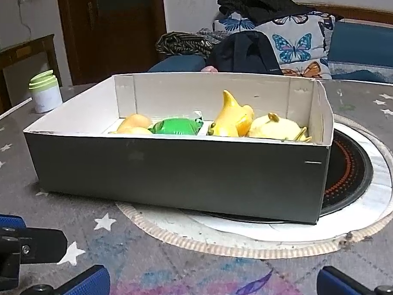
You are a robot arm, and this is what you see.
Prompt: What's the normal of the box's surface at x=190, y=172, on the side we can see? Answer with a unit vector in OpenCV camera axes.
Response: [-0.27, 0.46, -0.85]

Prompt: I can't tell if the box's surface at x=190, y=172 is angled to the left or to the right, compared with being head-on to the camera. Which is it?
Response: Left

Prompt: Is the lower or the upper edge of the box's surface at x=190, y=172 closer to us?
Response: Upper

